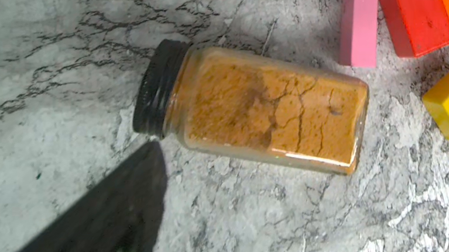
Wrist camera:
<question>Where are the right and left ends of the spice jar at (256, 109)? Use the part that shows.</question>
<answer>(363, 131) and (140, 85)</answer>
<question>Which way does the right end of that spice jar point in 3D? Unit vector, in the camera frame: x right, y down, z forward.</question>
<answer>x=0.97, y=0.23, z=0.02</answer>
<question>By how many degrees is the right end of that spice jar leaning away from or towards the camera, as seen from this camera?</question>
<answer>Away by 5 deg</answer>
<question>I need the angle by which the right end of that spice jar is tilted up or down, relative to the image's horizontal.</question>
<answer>Down by 12 deg</answer>
